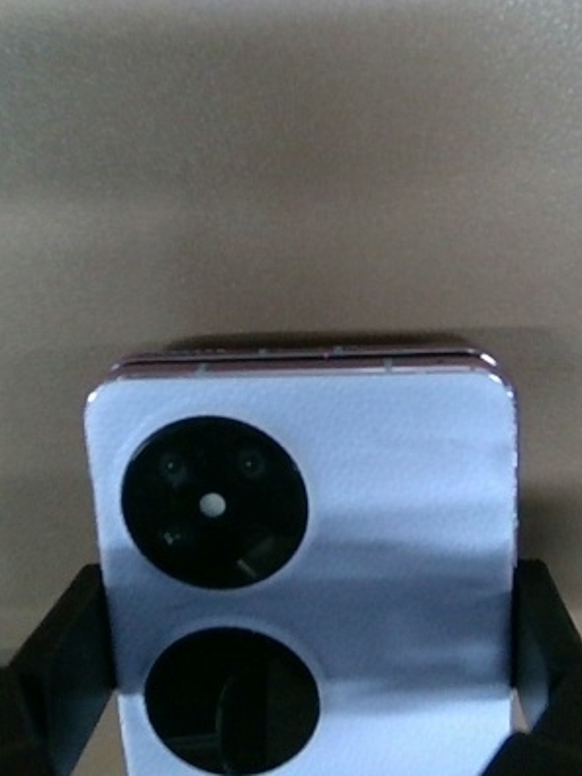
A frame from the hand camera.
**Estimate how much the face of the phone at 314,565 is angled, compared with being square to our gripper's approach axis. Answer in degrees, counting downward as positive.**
4

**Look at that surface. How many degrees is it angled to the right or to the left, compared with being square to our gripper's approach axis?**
Right by 2 degrees

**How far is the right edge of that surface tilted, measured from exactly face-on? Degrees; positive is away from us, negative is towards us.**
-2

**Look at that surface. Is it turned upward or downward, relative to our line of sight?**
Down

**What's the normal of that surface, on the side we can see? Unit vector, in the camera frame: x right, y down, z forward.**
(-0.06, 0.29, -0.96)

